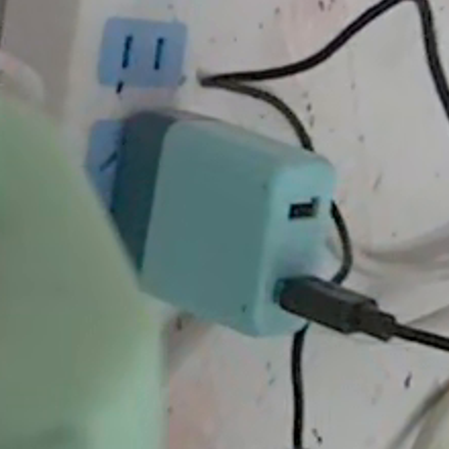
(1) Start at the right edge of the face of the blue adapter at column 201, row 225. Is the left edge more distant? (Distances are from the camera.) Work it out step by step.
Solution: Normal (right, down, forward): x=-0.56, y=0.07, z=-0.82
Result: yes
